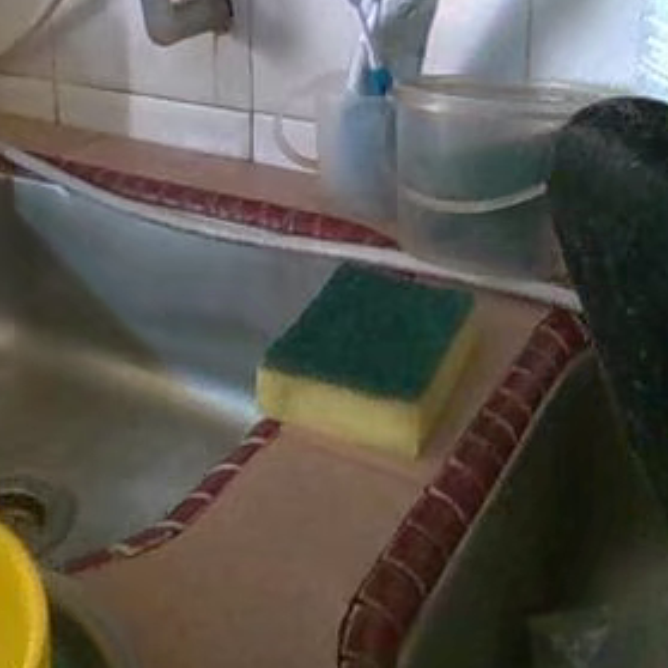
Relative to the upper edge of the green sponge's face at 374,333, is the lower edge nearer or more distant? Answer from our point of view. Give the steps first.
Normal (right, down, forward): x=0.01, y=-0.83, z=-0.55
Result: nearer

